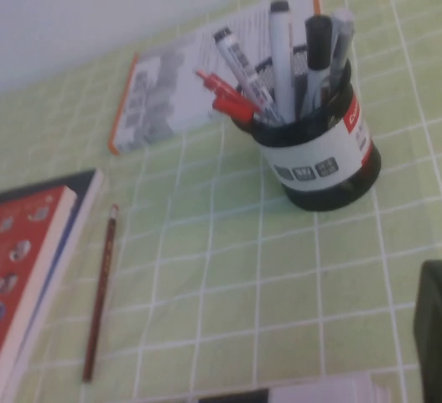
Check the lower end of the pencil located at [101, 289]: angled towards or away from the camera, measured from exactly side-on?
towards the camera
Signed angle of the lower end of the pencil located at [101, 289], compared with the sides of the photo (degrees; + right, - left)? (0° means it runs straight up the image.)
-9
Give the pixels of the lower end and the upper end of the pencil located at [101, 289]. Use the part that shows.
[86, 381] and [115, 204]
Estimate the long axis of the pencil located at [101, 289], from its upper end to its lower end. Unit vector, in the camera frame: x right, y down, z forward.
[0.03, 0.73, -0.68]
